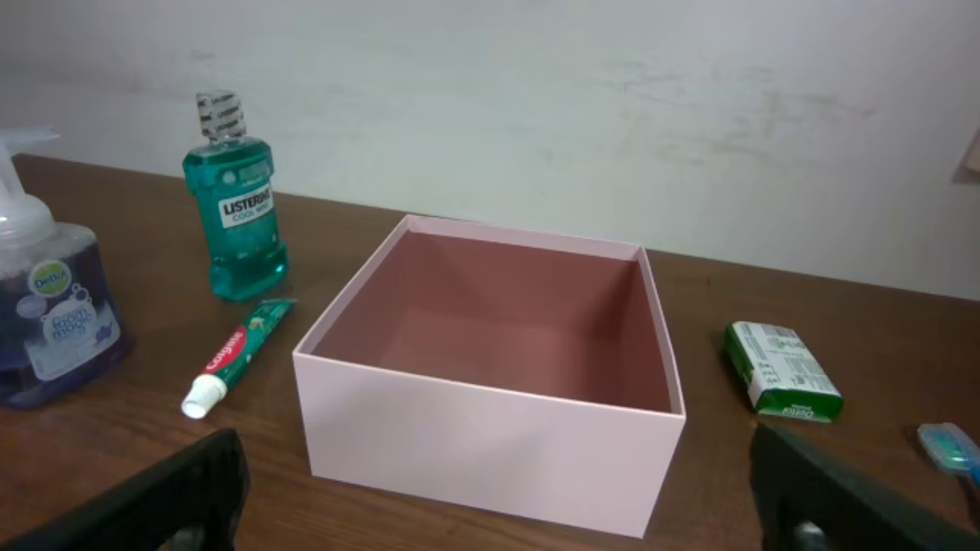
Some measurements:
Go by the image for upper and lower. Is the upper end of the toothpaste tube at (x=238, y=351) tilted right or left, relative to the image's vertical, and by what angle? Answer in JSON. {"direction": "right", "degrees": 39}
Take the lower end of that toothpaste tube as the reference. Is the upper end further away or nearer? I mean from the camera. further away
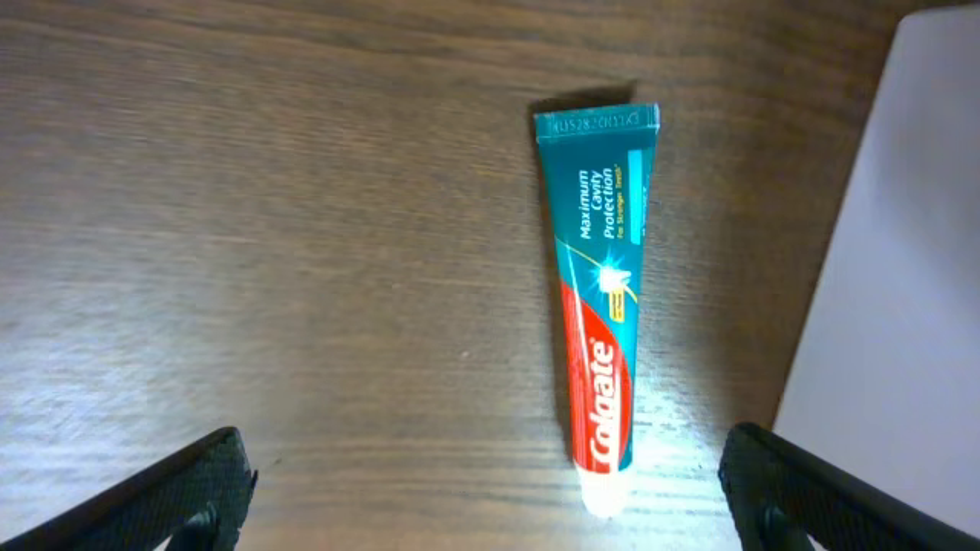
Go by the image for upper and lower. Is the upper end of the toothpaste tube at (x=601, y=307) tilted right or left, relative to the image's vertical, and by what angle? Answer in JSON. {"direction": "none", "degrees": 0}
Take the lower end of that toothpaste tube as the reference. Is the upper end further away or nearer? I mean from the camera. nearer
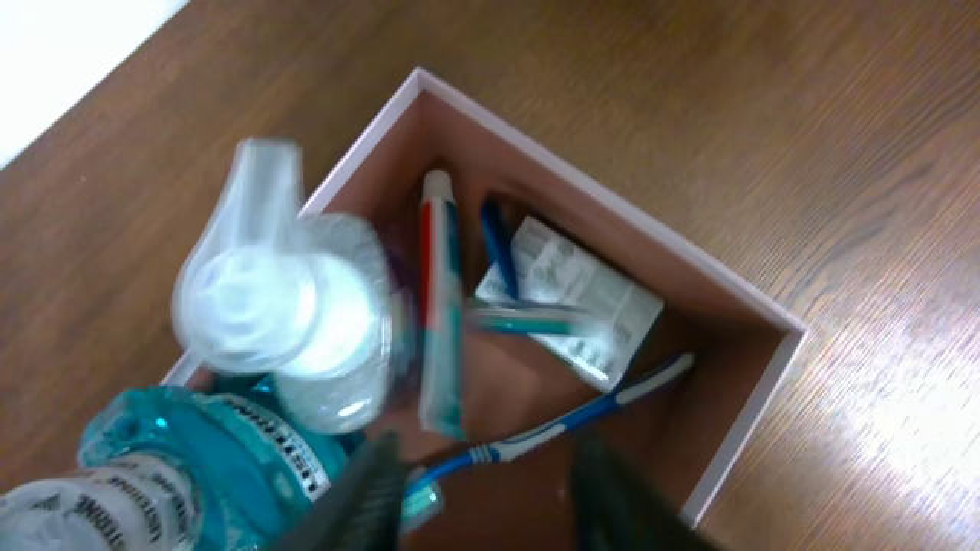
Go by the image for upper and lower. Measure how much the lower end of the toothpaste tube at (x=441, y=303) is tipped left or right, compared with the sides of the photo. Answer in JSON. {"direction": "right", "degrees": 1}
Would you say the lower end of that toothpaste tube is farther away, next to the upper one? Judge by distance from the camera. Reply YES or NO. NO
